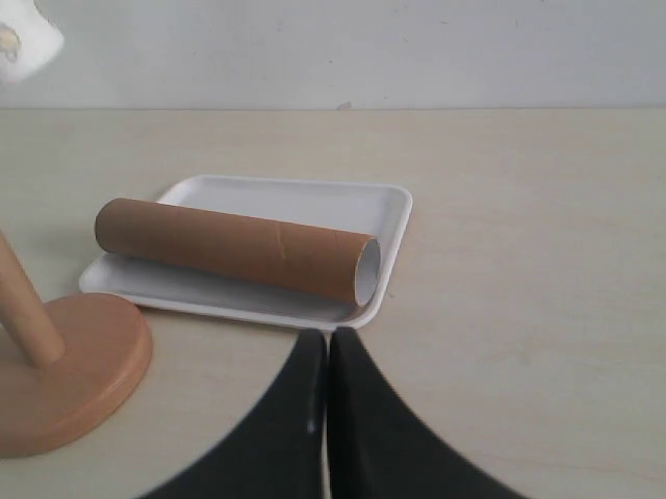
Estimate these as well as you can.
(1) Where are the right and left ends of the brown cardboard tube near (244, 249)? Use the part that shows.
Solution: (378, 275) and (95, 221)
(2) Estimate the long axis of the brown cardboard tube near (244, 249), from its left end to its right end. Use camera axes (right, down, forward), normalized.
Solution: (0.89, 0.16, -0.44)
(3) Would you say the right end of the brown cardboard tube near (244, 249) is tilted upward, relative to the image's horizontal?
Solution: No
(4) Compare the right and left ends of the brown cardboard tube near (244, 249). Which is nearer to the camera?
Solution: Right
